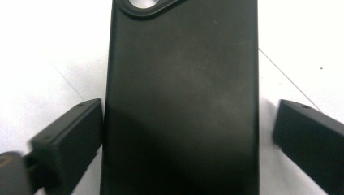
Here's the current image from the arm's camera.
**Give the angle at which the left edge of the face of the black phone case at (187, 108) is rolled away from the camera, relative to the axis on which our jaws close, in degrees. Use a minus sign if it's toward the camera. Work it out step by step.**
Normal (right, down, forward): [-0.05, -0.03, -1.00]
Line between the fingertips: [1.00, 0.01, 0.01]
Result: 4

